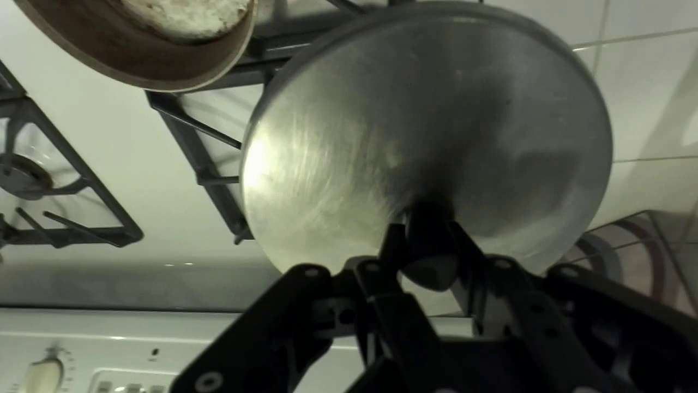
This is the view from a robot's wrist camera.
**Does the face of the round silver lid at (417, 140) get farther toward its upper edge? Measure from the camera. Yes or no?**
no

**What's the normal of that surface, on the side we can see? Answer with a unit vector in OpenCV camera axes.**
x=-0.04, y=0.59, z=-0.80

